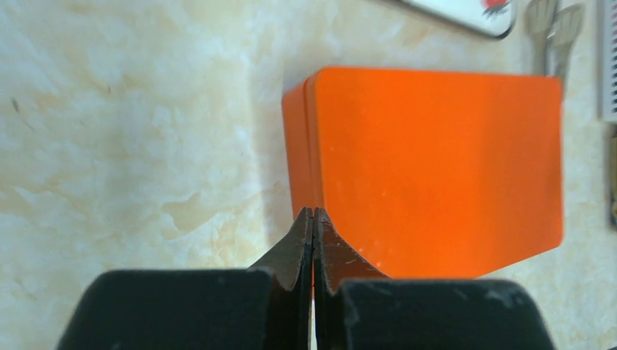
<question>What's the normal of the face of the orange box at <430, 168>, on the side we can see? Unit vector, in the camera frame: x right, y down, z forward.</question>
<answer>(0.41, 0.01, -0.91)</answer>
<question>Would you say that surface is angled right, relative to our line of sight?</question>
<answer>yes</answer>
